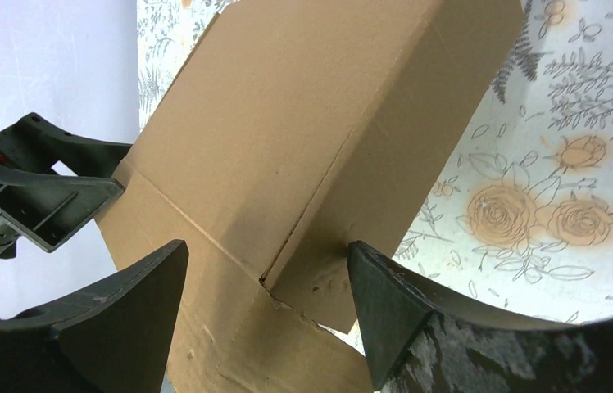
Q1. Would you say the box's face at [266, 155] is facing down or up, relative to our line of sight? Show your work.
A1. Normal (right, down, forward): [-0.60, -0.41, -0.68]
Result: Up

